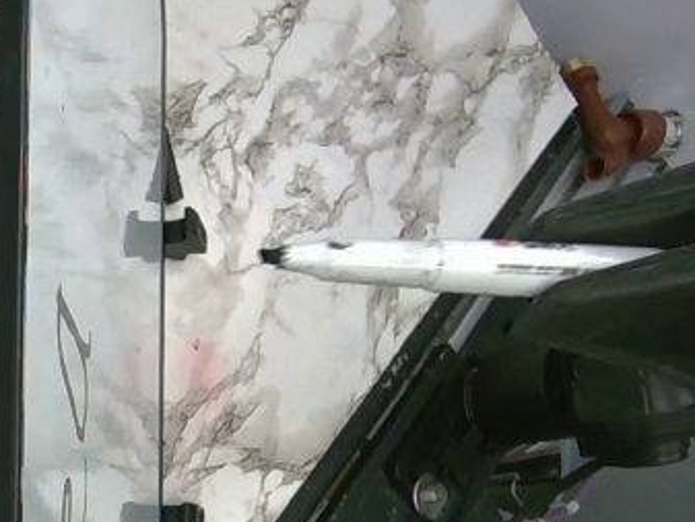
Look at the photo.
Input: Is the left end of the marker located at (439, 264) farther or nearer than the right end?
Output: Nearer
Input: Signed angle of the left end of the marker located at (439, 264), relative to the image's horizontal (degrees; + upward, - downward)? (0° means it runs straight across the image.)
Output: 1
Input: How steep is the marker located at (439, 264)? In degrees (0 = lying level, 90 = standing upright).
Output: 30 degrees
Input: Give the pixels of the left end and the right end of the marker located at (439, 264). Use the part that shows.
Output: (259, 262) and (655, 267)
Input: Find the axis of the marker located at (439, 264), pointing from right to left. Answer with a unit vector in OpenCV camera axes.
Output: (-0.97, -0.06, -0.25)
